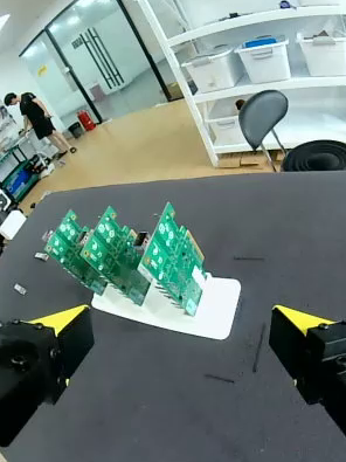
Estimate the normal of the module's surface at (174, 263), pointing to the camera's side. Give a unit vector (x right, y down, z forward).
[0.85, 0.01, -0.52]
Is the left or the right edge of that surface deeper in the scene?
right
